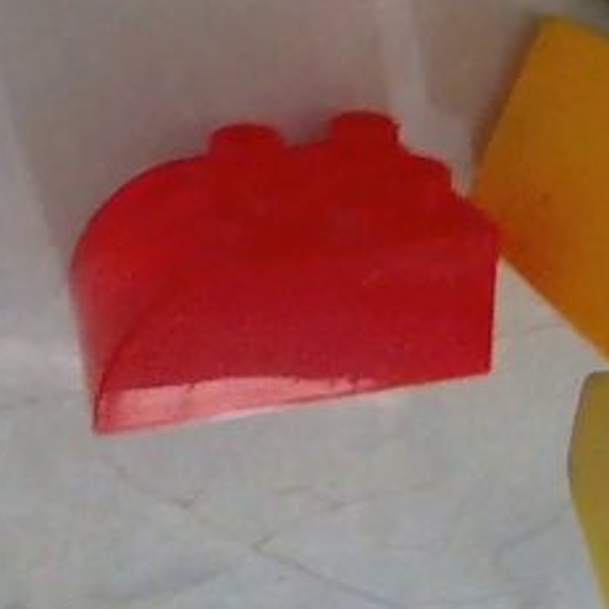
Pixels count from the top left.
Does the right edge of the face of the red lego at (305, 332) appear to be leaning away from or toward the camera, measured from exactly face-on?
away
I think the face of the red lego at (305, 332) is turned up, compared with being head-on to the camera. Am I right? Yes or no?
no
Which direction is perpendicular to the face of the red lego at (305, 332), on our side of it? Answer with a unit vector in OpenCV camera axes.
[0.22, 0.53, -0.82]
